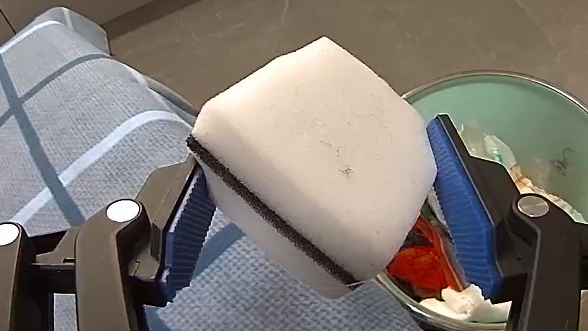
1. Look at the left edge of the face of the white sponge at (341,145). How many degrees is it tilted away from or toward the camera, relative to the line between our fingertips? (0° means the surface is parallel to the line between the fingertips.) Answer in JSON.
{"direction": "toward", "degrees": 23}
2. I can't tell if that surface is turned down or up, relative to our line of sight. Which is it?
up
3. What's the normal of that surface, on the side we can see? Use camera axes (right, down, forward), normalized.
x=0.35, y=-0.46, z=-0.81
